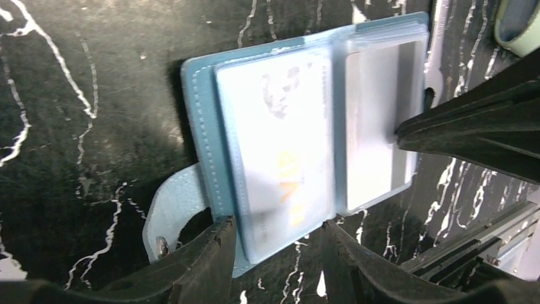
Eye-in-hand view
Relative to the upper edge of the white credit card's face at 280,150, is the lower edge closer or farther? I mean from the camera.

farther

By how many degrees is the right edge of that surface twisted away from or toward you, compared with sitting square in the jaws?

away by 39°

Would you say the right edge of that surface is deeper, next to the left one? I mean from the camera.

yes

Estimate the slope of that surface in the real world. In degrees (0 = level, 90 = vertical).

1°

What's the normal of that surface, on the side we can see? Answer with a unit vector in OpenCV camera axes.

[0.60, 0.25, -0.76]

